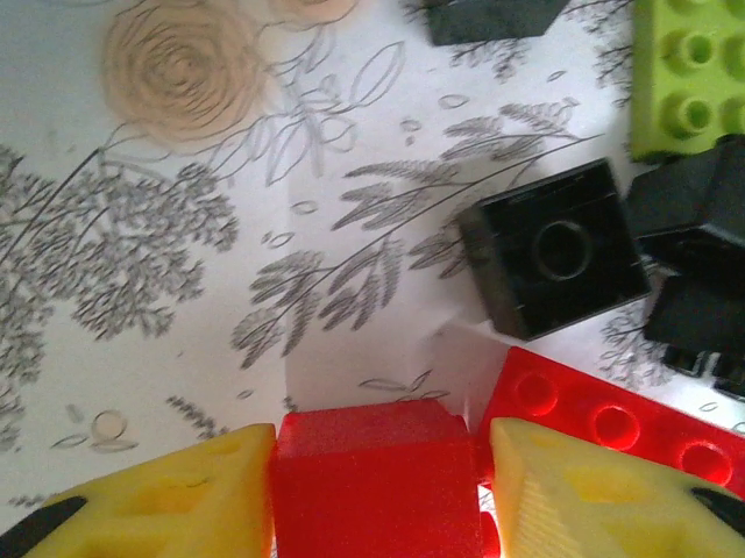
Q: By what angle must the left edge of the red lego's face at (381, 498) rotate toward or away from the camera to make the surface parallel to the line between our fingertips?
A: Turn it 3 degrees away from the camera
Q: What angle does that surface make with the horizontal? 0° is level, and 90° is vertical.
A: 4 degrees
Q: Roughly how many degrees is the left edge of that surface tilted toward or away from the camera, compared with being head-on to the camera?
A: 3 degrees toward the camera
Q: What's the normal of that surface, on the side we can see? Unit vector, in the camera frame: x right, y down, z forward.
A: (0.03, -0.06, -1.00)
